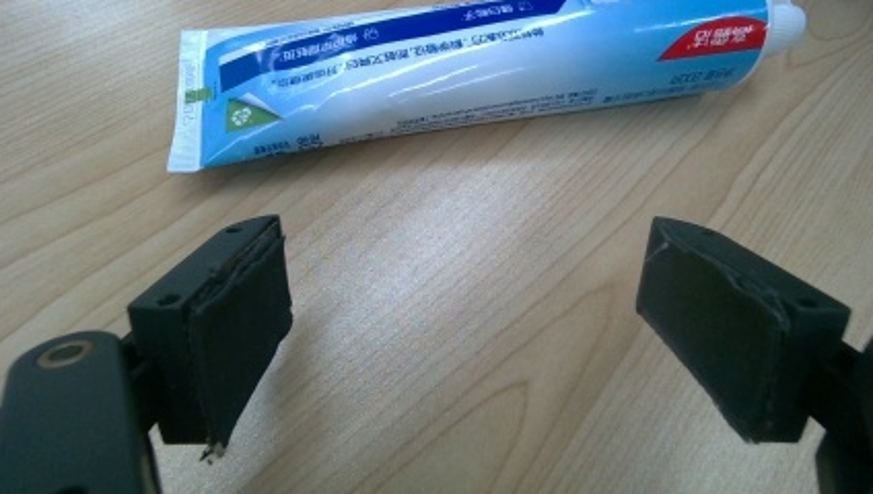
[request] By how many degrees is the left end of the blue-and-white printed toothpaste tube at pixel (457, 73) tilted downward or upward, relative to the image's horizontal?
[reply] down by 5°
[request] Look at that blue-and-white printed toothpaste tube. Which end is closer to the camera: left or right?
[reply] left
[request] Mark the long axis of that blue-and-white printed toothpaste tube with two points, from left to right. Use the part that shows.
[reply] (148, 100) and (799, 45)
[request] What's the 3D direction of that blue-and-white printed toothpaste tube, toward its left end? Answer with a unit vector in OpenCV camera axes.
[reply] (-0.99, 0.12, -0.11)
